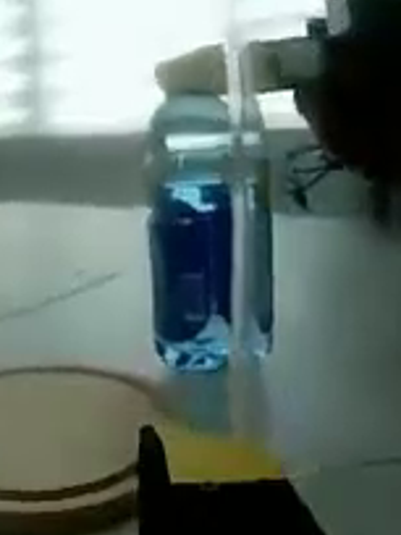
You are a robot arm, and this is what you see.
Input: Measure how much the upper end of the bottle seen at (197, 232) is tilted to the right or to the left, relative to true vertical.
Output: 1 degree right
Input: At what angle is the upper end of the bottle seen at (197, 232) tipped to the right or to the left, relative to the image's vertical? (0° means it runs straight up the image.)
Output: 1 degree right
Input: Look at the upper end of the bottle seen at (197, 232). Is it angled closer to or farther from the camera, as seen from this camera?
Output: closer
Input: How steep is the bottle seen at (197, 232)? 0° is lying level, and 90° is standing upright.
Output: 85 degrees
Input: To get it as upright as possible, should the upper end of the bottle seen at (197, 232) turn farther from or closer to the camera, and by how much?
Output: turn it 5 degrees farther from the camera
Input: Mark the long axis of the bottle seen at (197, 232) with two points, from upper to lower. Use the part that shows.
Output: (197, 92) and (191, 370)
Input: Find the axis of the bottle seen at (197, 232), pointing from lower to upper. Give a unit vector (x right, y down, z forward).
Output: x=0.03, y=-0.94, z=-0.33
